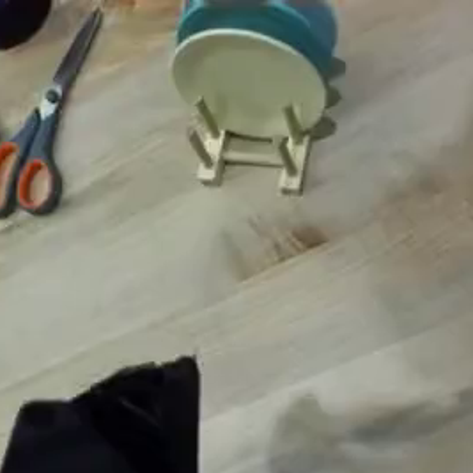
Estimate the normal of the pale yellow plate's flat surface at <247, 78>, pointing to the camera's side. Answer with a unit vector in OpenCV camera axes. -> x=-0.23, y=0.88, z=-0.41
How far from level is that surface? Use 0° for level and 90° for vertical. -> 80 degrees
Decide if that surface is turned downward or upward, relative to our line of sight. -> Down
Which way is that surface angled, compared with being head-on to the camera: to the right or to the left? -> Left
